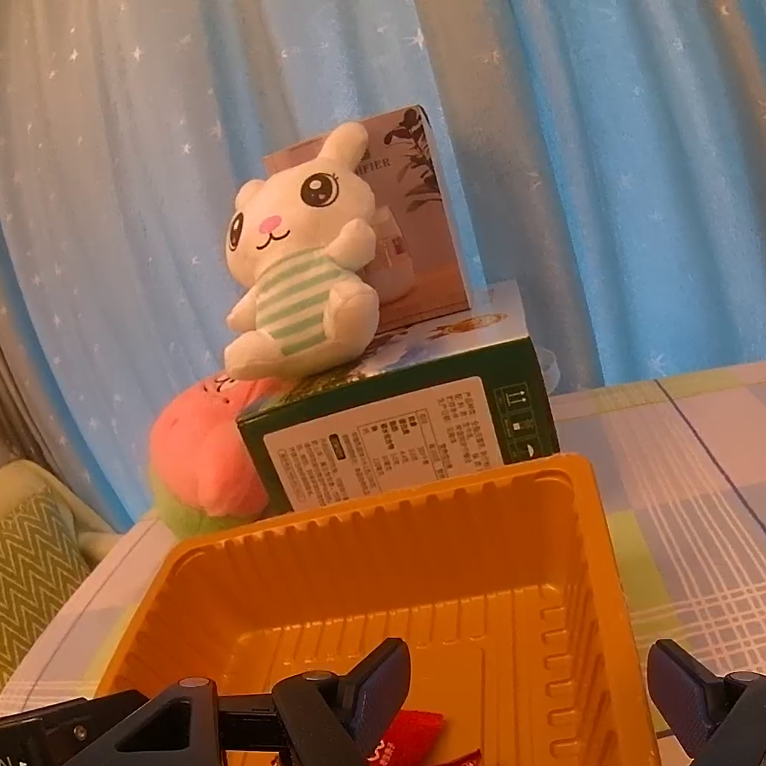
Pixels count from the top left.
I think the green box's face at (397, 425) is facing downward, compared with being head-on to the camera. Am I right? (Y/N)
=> Y
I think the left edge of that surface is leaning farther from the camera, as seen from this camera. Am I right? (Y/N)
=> Y
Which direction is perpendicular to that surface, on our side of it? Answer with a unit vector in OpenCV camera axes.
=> x=-0.21, y=0.26, z=-0.94
